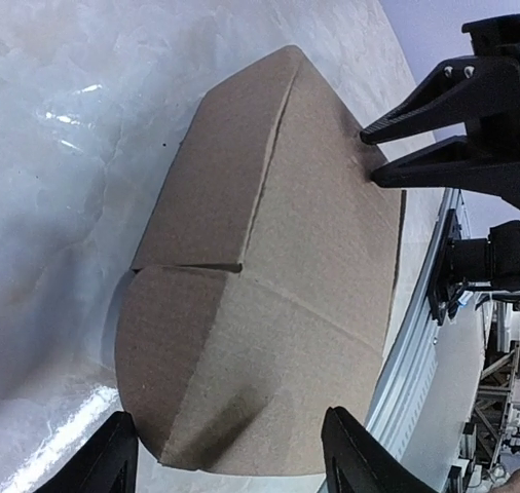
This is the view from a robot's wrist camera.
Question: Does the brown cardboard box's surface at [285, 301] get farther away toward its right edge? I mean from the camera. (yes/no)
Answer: yes

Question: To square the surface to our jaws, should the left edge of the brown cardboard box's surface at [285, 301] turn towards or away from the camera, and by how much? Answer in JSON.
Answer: {"turn": "away", "degrees": 39}

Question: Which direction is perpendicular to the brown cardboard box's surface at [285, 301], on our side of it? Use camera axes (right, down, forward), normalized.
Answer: [0.69, -0.08, -0.72]

